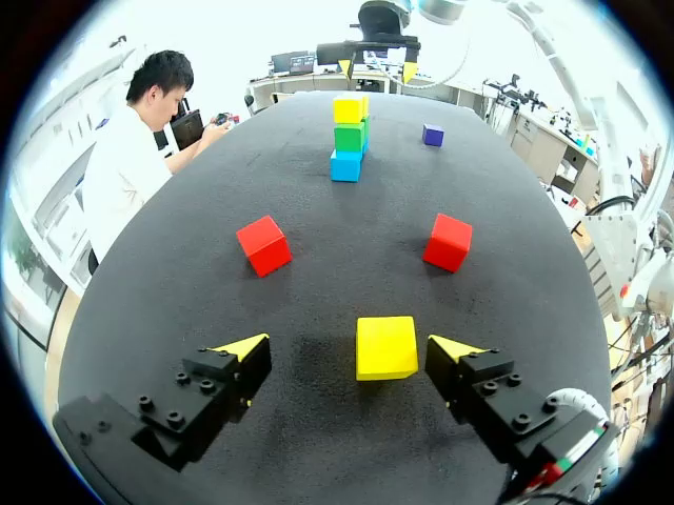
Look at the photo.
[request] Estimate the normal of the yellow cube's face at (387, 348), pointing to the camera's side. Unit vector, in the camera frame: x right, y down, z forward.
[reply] x=-0.06, y=-0.67, z=-0.74
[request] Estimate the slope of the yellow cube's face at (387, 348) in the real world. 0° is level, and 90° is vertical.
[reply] 3 degrees
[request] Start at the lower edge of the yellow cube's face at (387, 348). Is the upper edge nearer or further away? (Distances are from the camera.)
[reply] Further away
